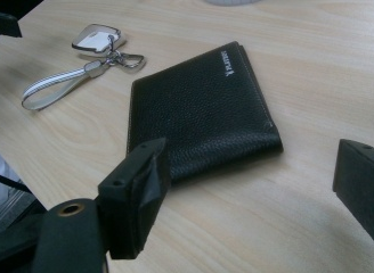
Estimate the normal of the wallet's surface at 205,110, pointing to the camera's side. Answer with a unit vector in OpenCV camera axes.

(-0.42, -0.55, -0.72)

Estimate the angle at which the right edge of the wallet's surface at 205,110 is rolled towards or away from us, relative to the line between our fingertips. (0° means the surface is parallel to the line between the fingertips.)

18° towards us

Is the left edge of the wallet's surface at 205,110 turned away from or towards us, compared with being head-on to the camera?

away from us

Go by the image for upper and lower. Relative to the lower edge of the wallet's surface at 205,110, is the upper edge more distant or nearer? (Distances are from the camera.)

more distant

